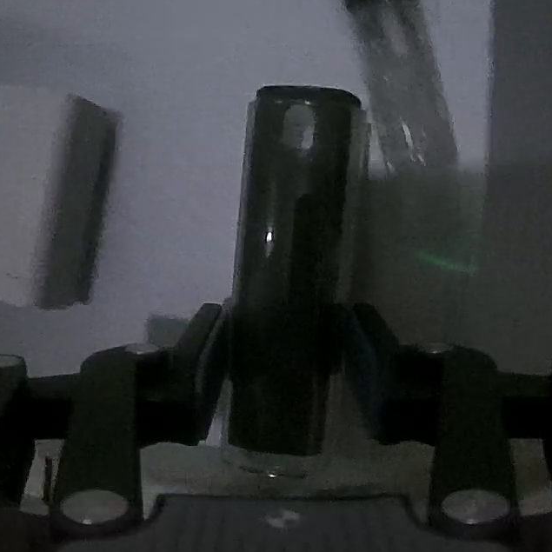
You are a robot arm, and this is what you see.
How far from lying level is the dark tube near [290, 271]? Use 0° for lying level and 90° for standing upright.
1 deg
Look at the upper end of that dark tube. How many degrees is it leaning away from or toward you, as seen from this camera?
5 deg toward me
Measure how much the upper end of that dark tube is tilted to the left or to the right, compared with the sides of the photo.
7 deg to the right
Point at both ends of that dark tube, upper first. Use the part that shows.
[312, 86] and [268, 454]
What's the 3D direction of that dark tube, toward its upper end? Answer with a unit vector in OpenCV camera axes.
(0.12, -0.99, -0.09)
